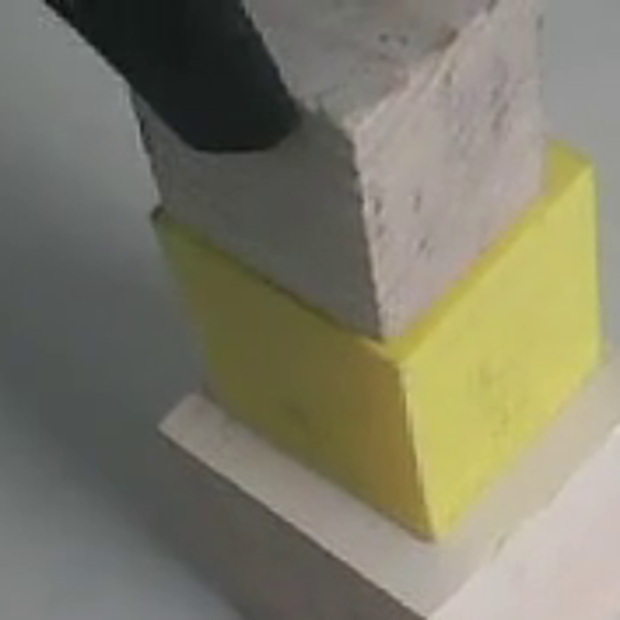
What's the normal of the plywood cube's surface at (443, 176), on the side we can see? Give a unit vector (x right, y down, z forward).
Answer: x=0.72, y=0.42, z=-0.54
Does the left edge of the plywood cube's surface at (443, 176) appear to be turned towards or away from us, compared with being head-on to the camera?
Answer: Towards us
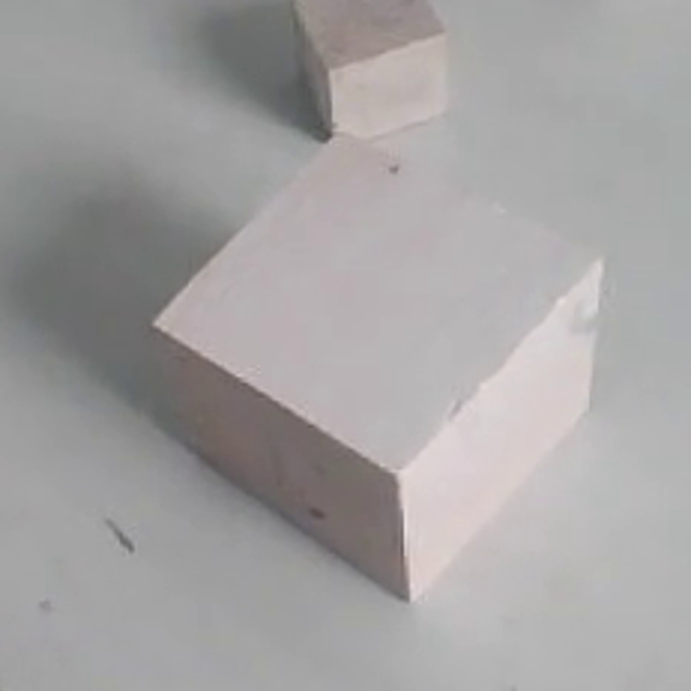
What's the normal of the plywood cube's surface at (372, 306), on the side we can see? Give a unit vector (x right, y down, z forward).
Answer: x=-0.09, y=-0.52, z=-0.85
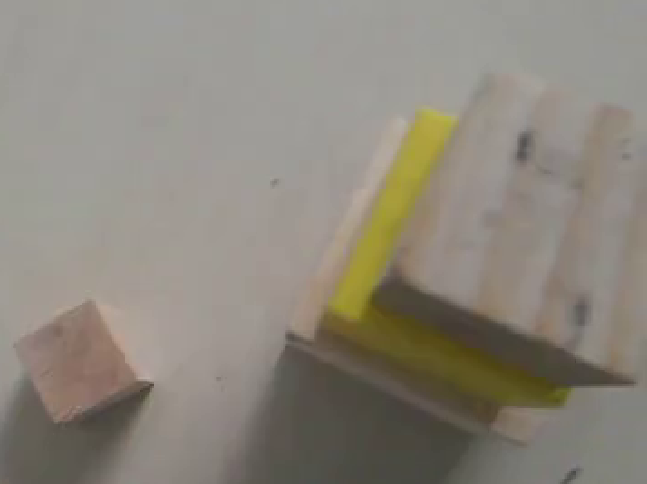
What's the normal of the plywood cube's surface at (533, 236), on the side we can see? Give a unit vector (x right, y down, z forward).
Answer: x=0.06, y=-0.22, z=-0.97
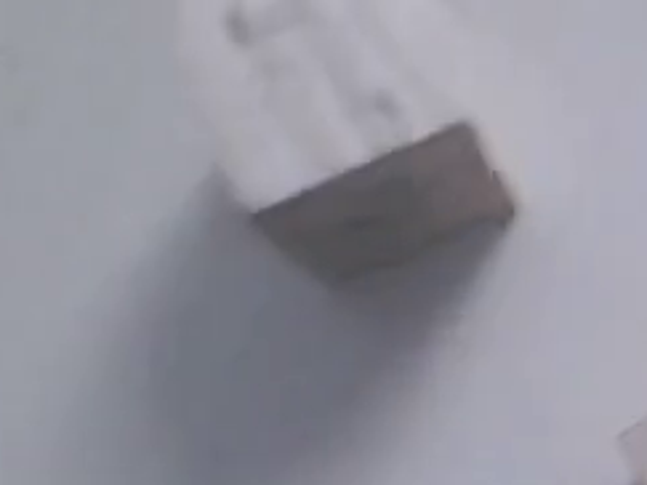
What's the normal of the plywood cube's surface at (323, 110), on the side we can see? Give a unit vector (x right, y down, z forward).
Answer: x=-0.34, y=-0.31, z=-0.89
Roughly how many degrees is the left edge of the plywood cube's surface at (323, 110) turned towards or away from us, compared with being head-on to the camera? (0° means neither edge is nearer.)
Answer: 21 degrees away from us
